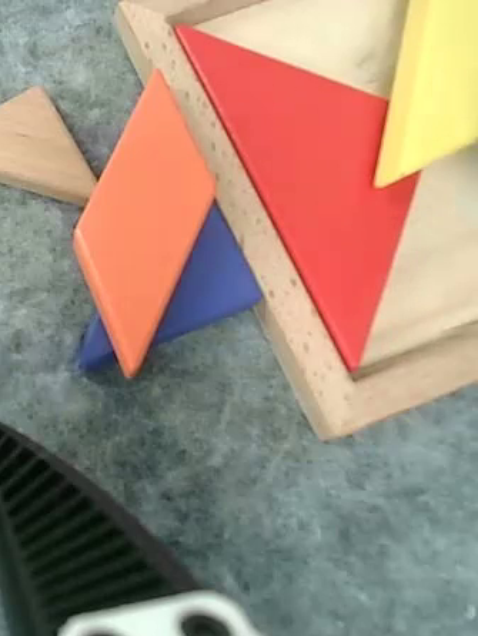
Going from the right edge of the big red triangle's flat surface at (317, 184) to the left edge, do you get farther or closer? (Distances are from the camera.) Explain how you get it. Normal (right, down, forward): (0.42, -0.24, -0.87)
Result: closer
